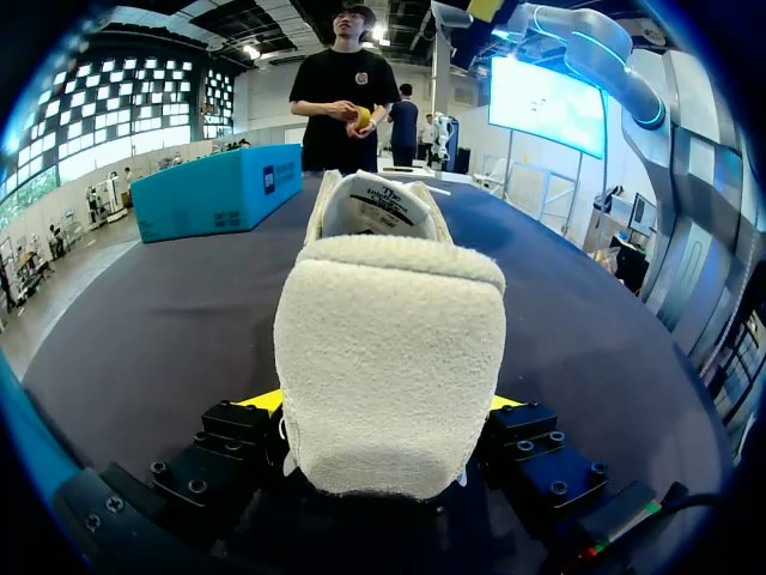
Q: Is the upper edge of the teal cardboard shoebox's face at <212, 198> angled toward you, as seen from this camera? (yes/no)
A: yes
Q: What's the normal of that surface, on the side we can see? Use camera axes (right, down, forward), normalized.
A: [0.05, 0.56, -0.83]
